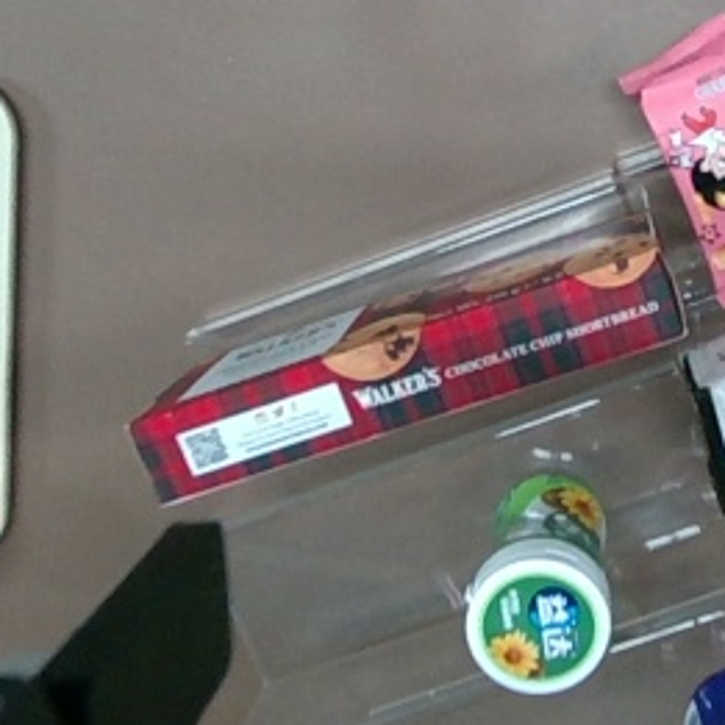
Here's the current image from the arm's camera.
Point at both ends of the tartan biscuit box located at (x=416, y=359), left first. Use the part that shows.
(x=136, y=450) and (x=669, y=277)

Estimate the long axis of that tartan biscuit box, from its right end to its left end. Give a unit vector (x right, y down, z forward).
x=-0.91, y=0.28, z=0.29

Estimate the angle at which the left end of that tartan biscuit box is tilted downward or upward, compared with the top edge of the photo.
down by 18 deg

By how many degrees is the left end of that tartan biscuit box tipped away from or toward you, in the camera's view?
away by 15 deg

